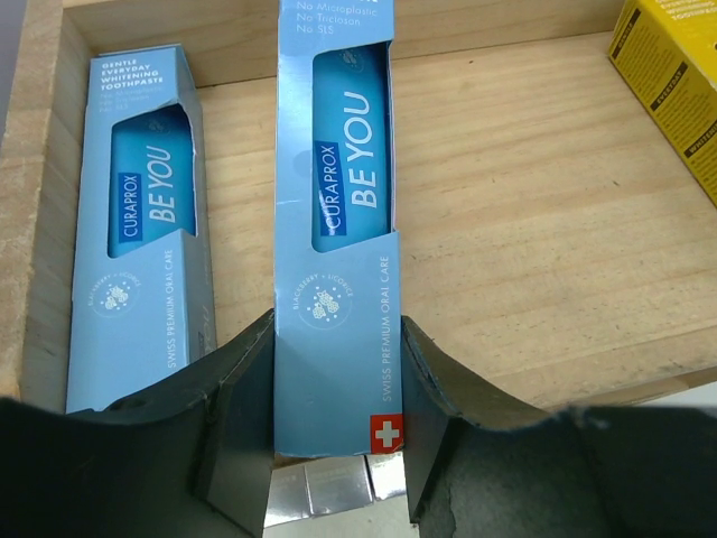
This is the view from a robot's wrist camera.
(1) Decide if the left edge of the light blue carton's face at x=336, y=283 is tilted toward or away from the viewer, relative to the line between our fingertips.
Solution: Toward
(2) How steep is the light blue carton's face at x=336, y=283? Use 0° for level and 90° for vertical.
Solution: 19 degrees
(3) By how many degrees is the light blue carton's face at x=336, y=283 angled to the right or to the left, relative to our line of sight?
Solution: 6 degrees right
